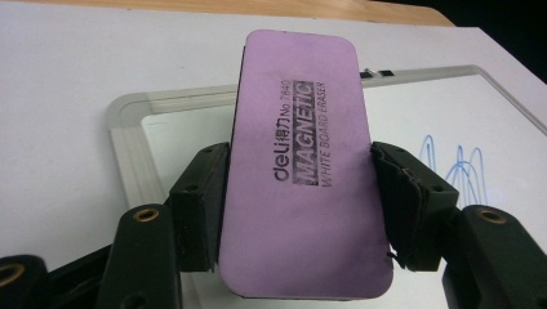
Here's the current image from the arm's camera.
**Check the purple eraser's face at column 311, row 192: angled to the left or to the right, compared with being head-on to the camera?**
To the right.

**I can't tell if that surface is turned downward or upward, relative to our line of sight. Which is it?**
Upward.

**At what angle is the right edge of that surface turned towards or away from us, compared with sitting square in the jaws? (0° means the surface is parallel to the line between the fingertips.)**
Away from us by 7 deg.

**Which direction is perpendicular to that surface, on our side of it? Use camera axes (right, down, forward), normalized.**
x=0.13, y=-0.39, z=-0.91

